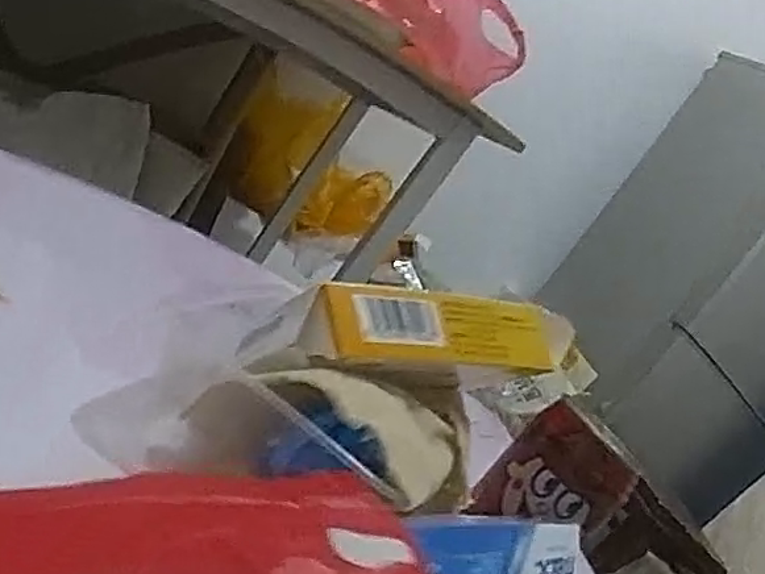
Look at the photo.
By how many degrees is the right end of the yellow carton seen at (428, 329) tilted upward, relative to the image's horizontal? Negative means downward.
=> -5
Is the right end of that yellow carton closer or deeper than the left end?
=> deeper
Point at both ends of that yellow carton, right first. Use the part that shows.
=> (558, 345) and (297, 321)
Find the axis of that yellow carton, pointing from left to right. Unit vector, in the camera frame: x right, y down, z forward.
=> (0.77, 0.05, 0.64)
